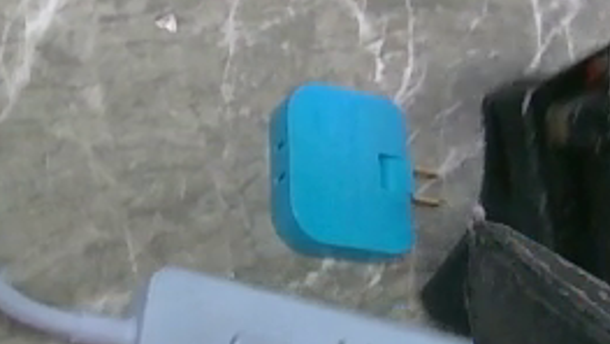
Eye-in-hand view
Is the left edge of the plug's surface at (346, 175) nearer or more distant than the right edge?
nearer
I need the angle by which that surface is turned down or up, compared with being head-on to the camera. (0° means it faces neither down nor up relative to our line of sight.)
up by 23°
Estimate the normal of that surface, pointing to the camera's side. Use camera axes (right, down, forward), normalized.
(0.49, -0.33, -0.81)
